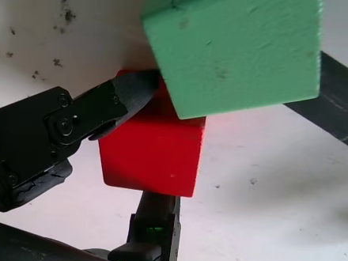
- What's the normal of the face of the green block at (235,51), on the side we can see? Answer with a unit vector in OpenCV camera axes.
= [-0.12, 0.68, -0.73]
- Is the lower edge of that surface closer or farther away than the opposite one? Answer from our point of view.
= Farther away
